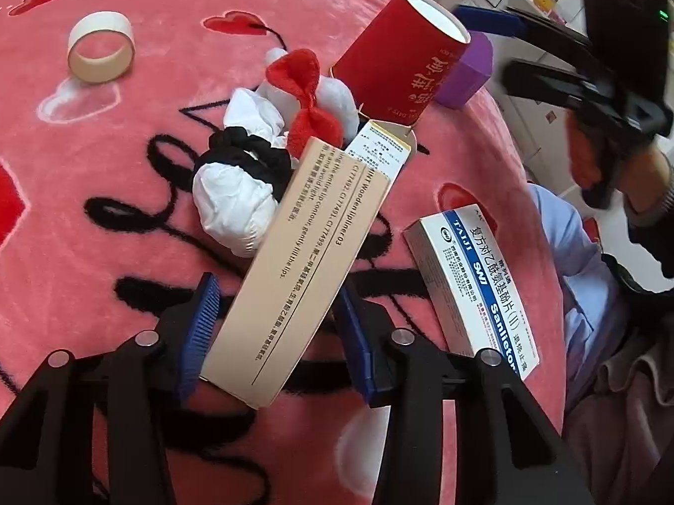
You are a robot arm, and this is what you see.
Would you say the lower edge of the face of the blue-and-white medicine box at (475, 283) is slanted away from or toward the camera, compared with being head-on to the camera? toward the camera
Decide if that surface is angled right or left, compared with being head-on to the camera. right
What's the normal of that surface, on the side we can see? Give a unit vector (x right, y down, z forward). x=0.38, y=-0.39, z=-0.84
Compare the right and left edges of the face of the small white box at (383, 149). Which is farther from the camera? the right edge
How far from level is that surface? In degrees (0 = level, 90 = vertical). 3°
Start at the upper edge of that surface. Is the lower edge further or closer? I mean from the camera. closer
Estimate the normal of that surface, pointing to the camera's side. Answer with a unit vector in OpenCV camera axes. x=0.46, y=-0.29, z=-0.84
